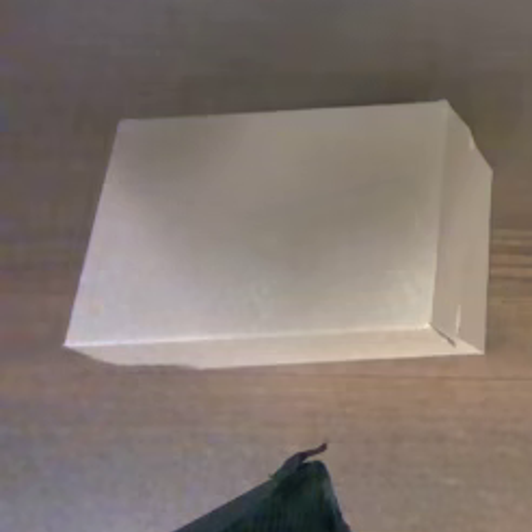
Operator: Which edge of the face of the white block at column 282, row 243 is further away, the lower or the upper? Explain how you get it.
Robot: Normal (right, down, forward): x=-0.52, y=-0.30, z=-0.80
Result: The upper edge.
